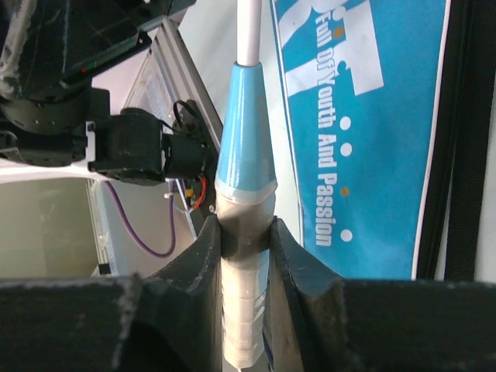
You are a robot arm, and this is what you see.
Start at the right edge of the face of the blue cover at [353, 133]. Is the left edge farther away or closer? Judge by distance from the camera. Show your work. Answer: Normal (right, down, forward): [-0.73, -0.05, -0.68]
Result: farther away
